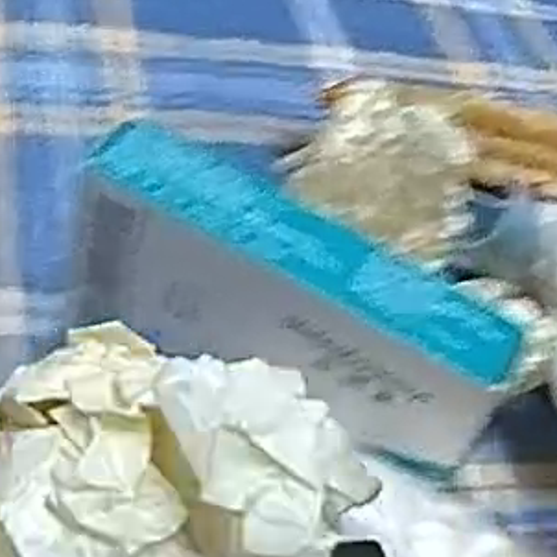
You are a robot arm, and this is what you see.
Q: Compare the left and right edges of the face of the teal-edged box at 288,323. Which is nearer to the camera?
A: Right.
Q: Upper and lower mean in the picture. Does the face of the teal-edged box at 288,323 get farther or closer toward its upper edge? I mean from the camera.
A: Closer.
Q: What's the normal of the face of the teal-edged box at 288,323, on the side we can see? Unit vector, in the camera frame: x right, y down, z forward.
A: [-0.45, 0.49, -0.75]
